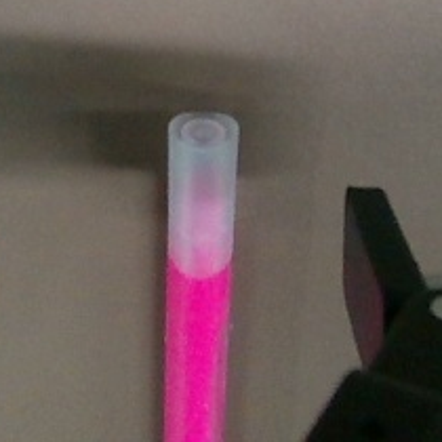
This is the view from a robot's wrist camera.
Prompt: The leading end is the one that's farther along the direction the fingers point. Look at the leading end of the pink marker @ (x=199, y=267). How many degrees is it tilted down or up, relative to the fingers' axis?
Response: 75 degrees down

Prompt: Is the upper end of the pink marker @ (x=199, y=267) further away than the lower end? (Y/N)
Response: N

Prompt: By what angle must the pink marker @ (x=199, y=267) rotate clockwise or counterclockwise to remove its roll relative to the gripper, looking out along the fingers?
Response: Turn it 3 degrees counterclockwise

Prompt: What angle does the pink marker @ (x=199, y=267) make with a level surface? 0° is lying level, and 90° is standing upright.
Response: 1 degree

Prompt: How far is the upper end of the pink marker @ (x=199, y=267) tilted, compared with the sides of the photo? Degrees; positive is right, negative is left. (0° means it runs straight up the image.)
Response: 1

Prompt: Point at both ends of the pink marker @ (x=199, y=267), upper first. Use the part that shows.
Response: (x=203, y=114) and (x=195, y=441)

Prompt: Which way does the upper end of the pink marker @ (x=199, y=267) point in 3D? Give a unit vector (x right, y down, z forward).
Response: [0.03, -0.78, -0.63]

